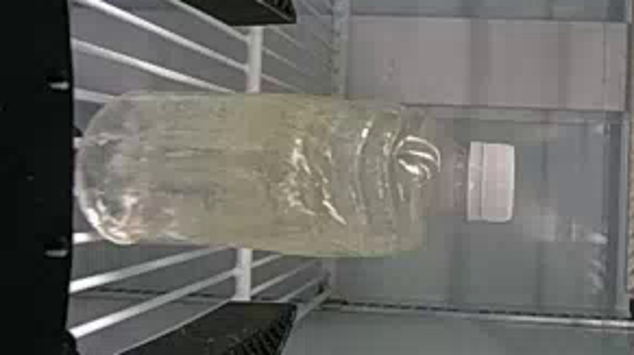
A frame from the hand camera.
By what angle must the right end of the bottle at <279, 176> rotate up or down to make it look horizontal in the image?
Turn it 2 deg up
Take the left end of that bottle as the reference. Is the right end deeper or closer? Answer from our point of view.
Closer
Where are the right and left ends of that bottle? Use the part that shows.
<438, 182> and <76, 169>
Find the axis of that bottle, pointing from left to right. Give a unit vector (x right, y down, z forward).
(0.94, 0.04, -0.34)
